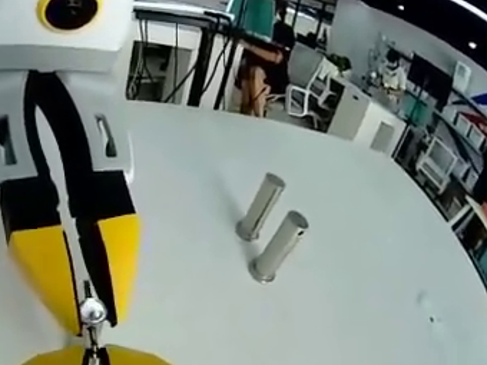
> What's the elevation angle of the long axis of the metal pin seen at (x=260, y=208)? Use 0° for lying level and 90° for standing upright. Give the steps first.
Ends: upper (x=277, y=176); lower (x=243, y=239)
Axis, lower to upper (right, down, forward): (0.39, -0.80, -0.46)
Up: (0.39, -0.79, -0.47)
Result: 89°
